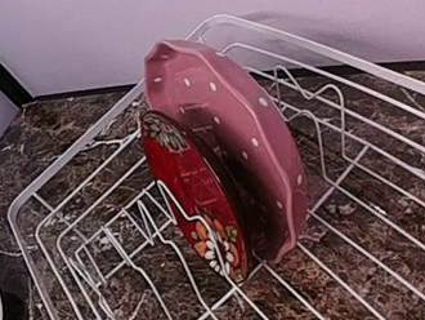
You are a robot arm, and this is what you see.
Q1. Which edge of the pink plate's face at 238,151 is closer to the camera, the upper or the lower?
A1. Upper

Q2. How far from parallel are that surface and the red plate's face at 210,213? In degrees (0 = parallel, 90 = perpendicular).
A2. 4°

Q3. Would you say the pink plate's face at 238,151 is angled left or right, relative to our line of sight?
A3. Left

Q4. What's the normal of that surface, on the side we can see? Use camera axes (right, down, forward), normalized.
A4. x=-0.84, y=0.35, z=-0.41

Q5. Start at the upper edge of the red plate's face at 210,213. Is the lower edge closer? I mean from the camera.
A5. Nope

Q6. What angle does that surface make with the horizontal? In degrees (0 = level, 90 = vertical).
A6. 69°

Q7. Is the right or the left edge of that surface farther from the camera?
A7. Left

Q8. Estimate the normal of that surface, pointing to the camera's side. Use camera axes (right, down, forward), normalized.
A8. x=-0.84, y=0.40, z=-0.37

